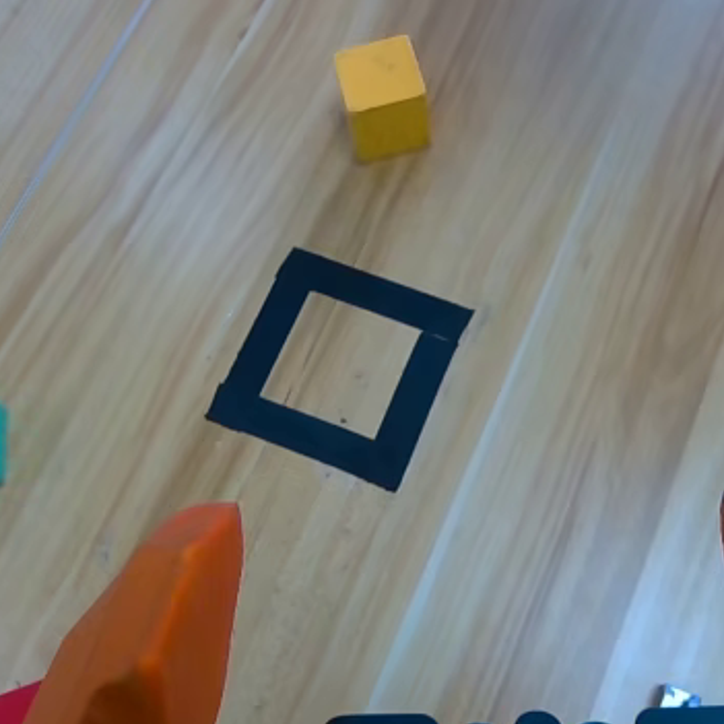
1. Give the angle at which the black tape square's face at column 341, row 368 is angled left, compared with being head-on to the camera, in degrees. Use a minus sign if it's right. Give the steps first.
Normal (right, down, forward): (-0.14, -0.41, -0.90)
Result: 10
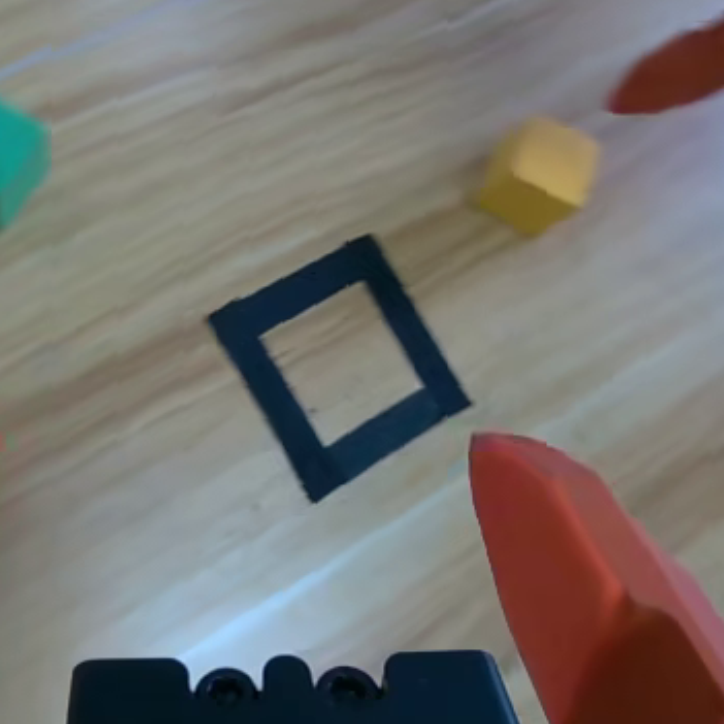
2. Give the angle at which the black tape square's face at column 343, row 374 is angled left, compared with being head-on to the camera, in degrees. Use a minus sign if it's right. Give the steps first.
Normal (right, down, forward): (0.39, -0.25, -0.89)
Result: -22
